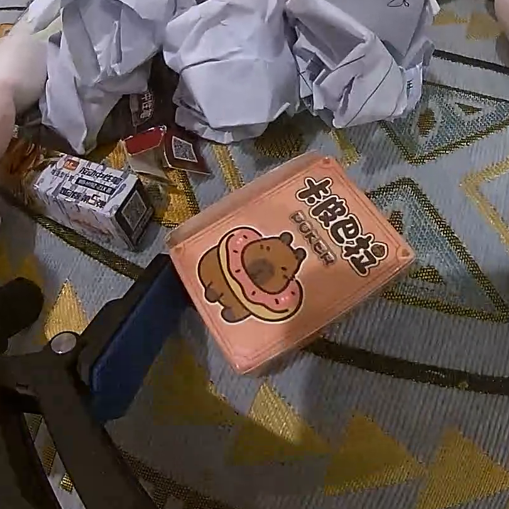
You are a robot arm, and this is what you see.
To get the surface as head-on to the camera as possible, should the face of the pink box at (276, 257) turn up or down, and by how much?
Turn it down by 16 degrees.
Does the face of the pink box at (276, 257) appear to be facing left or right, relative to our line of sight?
Left.
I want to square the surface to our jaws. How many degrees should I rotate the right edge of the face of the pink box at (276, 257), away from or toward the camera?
0 degrees.
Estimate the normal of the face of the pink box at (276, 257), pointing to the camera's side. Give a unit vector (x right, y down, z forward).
[-0.22, -0.29, -0.93]
